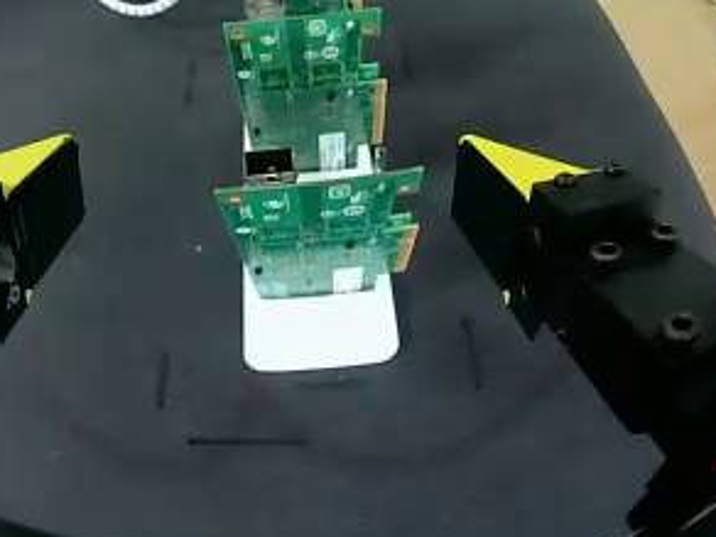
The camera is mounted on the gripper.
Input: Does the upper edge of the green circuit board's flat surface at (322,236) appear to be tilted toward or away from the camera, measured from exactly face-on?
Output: toward
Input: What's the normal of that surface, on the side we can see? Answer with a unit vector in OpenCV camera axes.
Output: (0.13, 0.93, -0.35)
